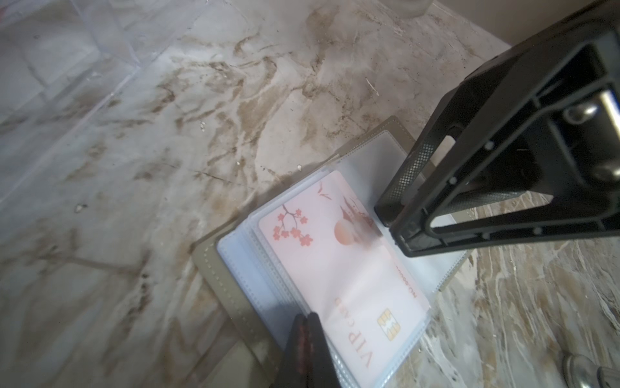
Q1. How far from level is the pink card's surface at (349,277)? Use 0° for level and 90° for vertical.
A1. 4°

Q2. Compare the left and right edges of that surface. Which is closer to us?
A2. Left

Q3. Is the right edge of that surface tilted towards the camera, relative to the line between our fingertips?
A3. No

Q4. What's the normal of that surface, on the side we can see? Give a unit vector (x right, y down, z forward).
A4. [0.32, -0.34, -0.89]

